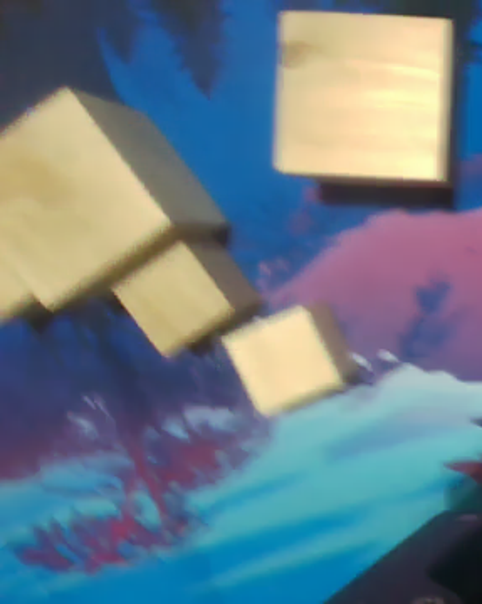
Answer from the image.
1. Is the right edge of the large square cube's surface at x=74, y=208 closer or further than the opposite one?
Closer
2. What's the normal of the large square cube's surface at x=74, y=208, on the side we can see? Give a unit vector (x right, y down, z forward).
[-0.32, 0.14, -0.94]
